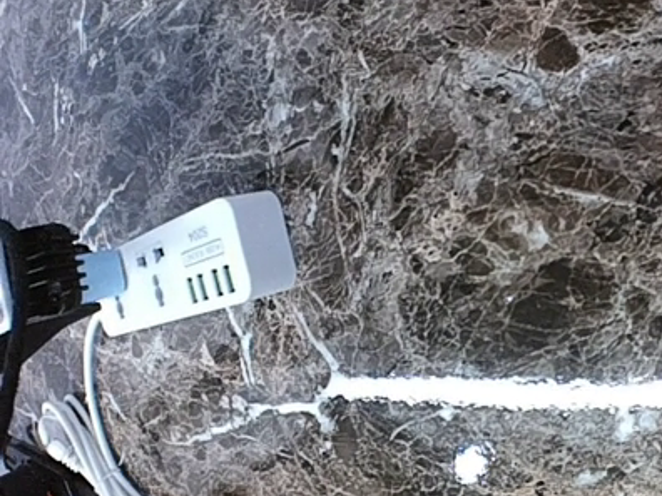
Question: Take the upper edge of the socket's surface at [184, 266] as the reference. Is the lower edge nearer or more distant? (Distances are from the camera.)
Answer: More distant

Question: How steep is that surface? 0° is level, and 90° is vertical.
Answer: 0 deg

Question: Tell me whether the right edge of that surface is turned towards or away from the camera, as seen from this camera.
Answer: Towards

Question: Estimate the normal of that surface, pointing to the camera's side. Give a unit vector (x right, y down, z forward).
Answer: [-0.63, 0.15, -0.76]

